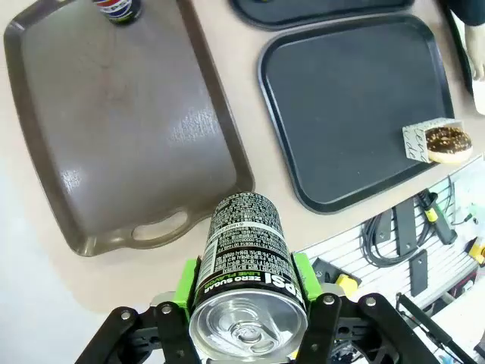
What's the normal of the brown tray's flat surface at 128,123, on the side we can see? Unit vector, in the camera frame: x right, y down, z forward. [0.13, 0.23, -0.97]
